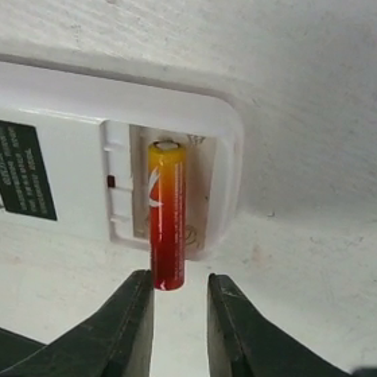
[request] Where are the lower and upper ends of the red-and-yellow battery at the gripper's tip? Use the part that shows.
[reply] (167, 290) and (167, 142)
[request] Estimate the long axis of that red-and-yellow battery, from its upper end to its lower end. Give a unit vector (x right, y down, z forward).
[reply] [-0.02, 0.86, 0.52]
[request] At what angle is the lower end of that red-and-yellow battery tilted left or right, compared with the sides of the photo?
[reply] 0 deg
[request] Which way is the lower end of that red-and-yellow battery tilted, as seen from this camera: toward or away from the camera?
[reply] Away
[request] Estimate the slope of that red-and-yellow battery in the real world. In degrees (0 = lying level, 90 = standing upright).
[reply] 14 deg
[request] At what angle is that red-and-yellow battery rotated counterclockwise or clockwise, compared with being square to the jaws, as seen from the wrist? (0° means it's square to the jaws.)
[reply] 1 deg clockwise
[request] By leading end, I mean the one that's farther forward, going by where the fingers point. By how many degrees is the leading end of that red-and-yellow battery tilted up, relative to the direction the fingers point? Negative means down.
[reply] 74
